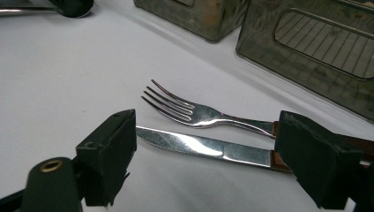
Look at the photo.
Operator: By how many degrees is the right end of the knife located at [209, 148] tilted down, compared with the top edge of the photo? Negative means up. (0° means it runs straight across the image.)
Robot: 11
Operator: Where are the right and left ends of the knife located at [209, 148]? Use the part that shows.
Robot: [292, 163] and [135, 134]
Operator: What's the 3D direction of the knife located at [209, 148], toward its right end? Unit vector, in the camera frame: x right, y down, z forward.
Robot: (0.98, 0.16, -0.13)
